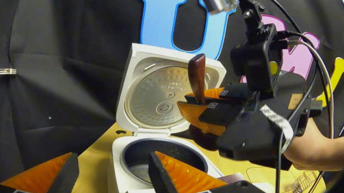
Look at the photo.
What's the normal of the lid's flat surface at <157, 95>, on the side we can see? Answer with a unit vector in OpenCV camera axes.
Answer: [0.32, 0.60, -0.74]
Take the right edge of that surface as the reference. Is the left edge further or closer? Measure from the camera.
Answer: closer
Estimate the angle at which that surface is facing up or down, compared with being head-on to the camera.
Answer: 38 deg down
